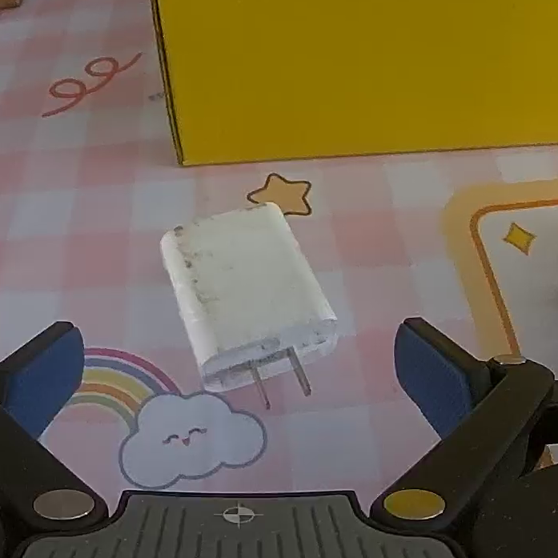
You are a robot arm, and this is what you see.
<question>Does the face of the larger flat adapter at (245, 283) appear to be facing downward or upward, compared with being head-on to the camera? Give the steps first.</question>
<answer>Normal (right, down, forward): [0.00, -0.55, -0.83]
Result: Up.</answer>
